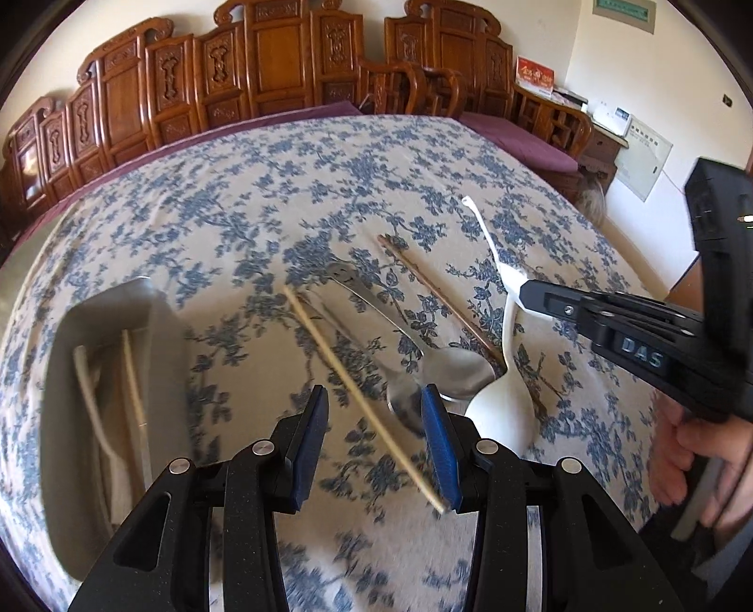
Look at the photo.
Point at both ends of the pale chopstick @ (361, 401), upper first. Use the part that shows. (285, 285) and (444, 512)
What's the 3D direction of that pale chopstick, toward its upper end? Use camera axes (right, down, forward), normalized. (-0.57, -0.68, 0.46)
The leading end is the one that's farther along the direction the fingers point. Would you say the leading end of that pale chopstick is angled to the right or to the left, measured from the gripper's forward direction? To the left.
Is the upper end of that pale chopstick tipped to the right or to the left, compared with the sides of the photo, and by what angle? To the left by 35°.
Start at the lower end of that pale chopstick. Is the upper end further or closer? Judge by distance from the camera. Further.
